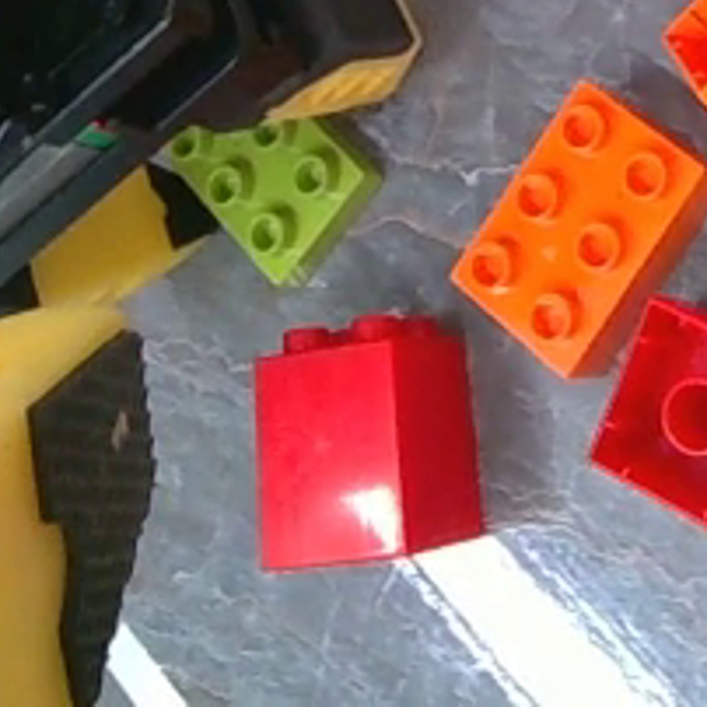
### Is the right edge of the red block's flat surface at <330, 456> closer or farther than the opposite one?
Closer

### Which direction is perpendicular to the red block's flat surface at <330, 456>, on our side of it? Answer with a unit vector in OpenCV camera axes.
(-0.52, -0.02, -0.85)

